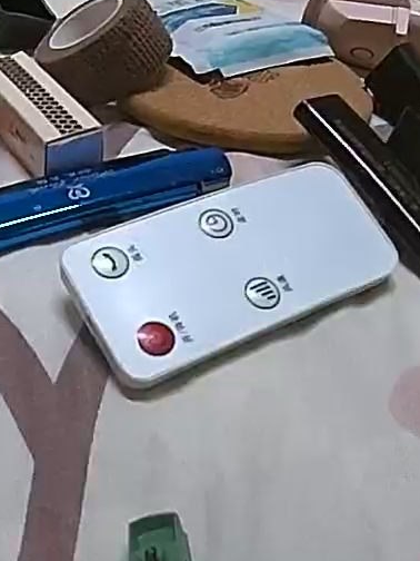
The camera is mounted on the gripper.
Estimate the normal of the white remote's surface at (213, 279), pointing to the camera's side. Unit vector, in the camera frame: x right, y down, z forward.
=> [0.24, -0.51, -0.83]
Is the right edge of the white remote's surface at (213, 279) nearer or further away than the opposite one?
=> Further away.
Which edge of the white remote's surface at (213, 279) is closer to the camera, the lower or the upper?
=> Lower.
